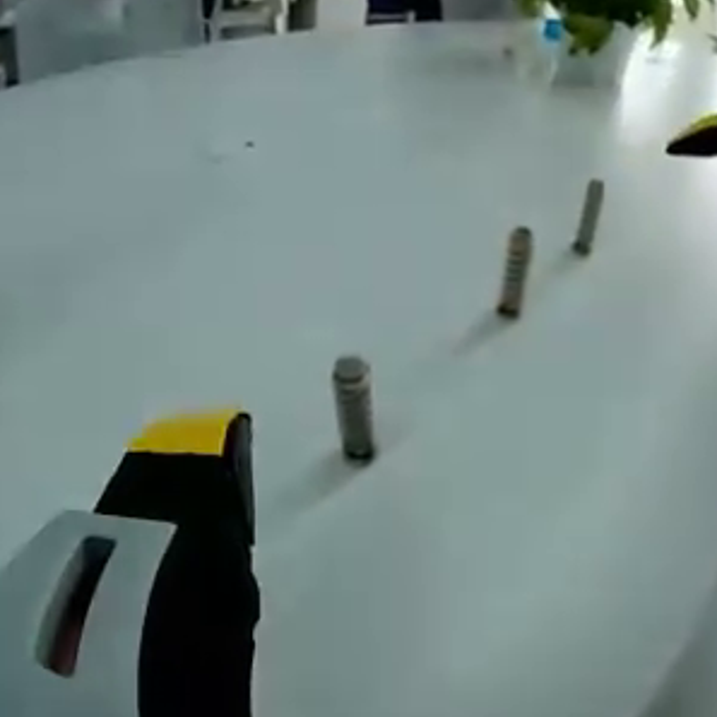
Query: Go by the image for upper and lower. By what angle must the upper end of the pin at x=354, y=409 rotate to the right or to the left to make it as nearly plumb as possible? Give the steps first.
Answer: Ends: upper x=350, y=357; lower x=360, y=461
Axis, lower to upper (right, down, forward): [-0.02, -0.74, -0.68]
Up: [-0.06, -0.71, -0.70]
Result: Turn it 3° to the left
